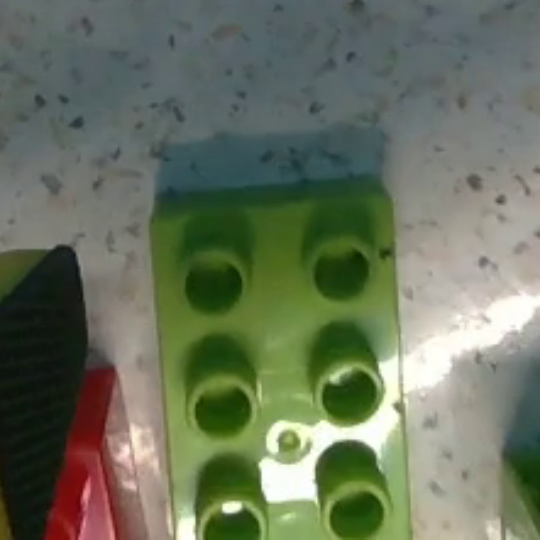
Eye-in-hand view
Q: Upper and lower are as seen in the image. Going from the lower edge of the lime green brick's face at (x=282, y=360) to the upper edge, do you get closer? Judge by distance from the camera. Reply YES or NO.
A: YES
